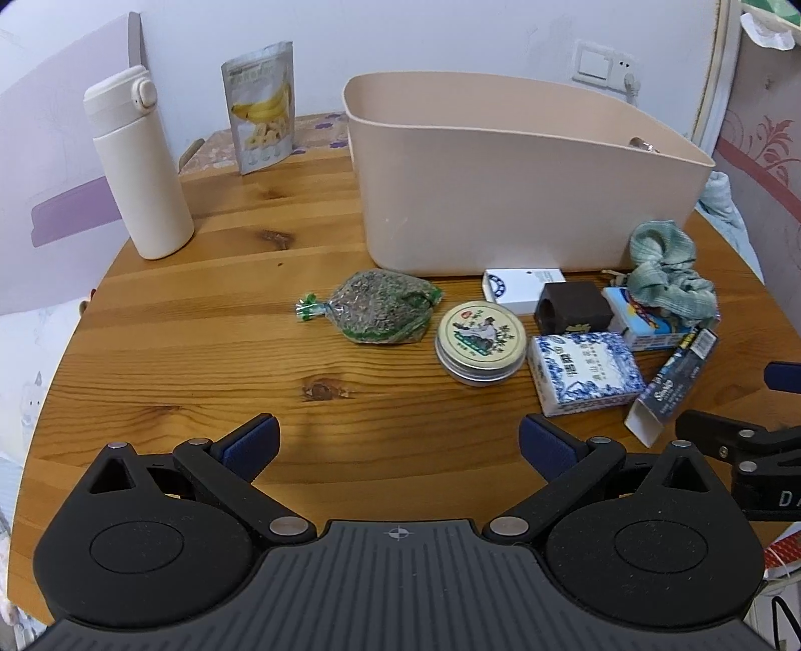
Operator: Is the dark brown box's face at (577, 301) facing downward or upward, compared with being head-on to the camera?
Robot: upward
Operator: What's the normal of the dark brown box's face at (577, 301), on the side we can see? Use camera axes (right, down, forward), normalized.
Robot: (-0.01, -0.65, -0.76)
